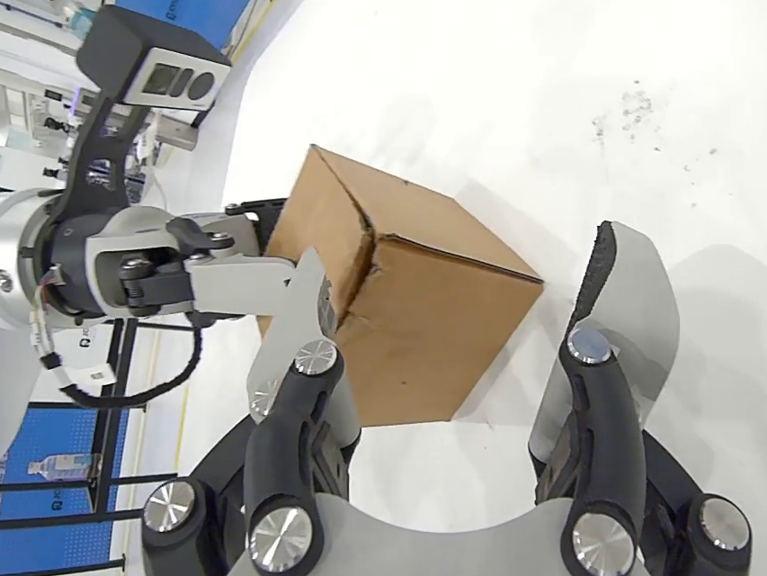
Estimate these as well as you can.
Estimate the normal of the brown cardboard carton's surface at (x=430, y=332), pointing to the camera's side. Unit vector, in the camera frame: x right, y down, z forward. [0.28, 0.59, -0.75]
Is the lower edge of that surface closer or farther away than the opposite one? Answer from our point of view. Farther away
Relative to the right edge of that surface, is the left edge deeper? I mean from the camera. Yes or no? No
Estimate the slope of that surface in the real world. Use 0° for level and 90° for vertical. 86°
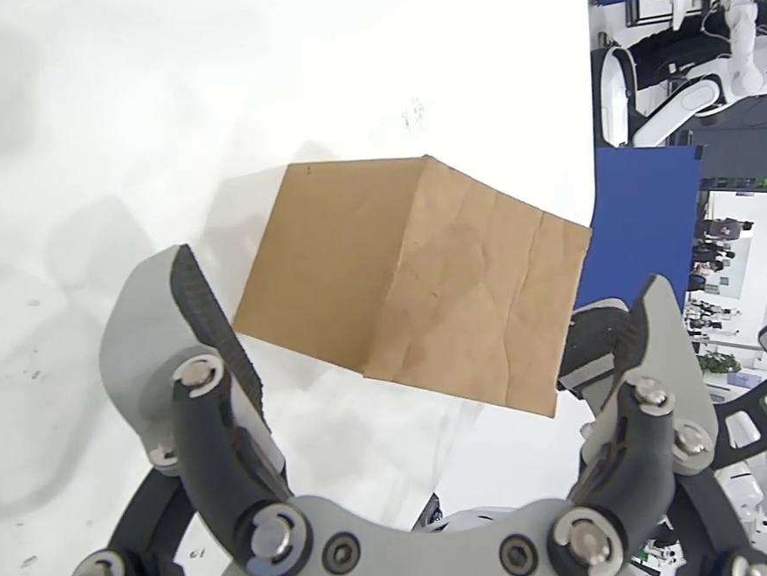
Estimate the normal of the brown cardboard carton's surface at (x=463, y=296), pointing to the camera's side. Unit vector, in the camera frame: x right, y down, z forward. [0.40, 0.11, -0.91]
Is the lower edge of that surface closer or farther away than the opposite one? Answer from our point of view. Farther away
